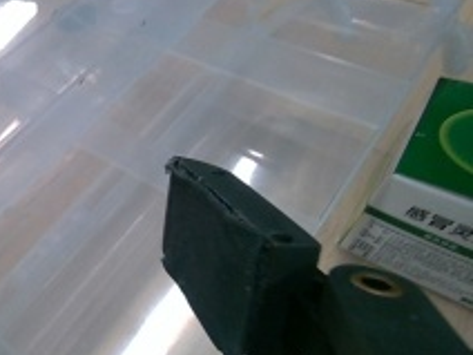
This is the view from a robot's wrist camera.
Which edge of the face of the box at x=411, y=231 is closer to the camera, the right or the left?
Right
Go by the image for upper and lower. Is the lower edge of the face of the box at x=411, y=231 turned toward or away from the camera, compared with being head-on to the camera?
Away
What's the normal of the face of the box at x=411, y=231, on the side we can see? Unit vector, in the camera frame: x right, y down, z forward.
[-0.42, 0.65, -0.63]
